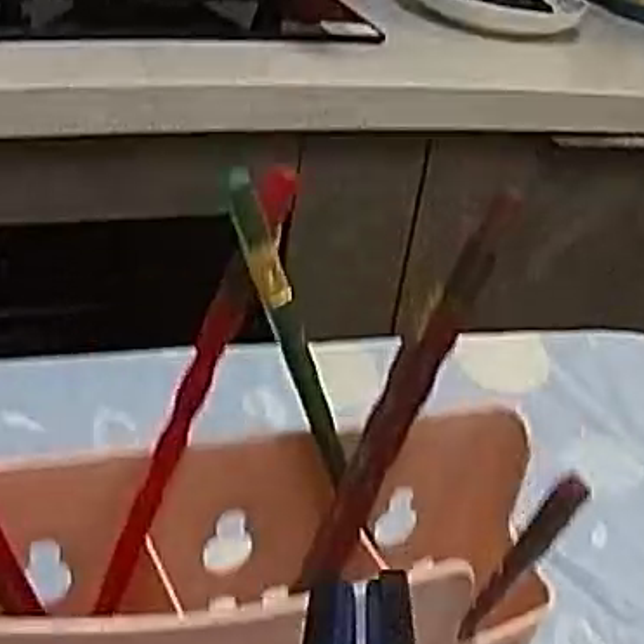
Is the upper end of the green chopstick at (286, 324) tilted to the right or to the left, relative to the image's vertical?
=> left
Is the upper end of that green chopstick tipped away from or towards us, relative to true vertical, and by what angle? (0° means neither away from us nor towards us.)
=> 11 degrees towards
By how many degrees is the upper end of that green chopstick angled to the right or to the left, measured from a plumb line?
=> 22 degrees left
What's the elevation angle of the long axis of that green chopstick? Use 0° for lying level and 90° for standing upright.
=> 65 degrees
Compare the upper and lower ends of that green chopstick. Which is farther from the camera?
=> lower
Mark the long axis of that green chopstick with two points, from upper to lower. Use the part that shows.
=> (231, 168) and (341, 480)
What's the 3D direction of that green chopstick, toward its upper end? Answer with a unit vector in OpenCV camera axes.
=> (-0.24, -0.74, -0.63)
